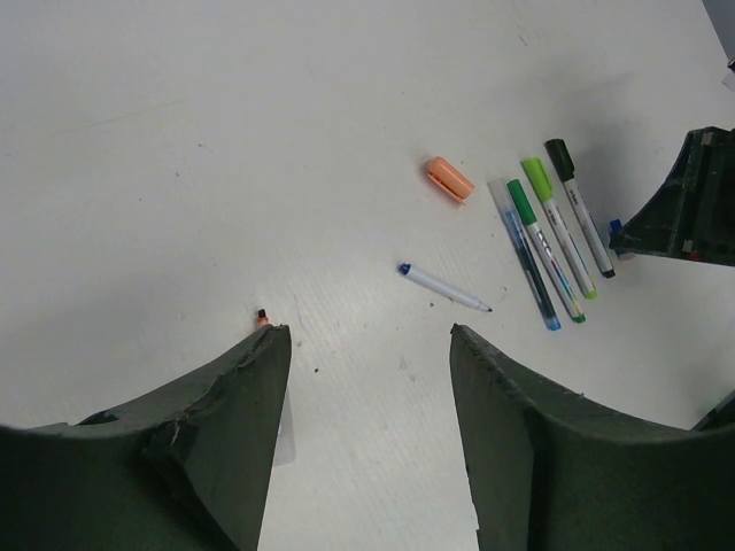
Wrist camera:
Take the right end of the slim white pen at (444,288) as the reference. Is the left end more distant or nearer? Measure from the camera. nearer
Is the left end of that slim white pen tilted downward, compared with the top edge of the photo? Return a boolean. false
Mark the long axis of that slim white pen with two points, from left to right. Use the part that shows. (399,267) and (490,310)
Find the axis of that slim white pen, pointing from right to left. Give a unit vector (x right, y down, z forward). (-0.88, -0.41, -0.25)
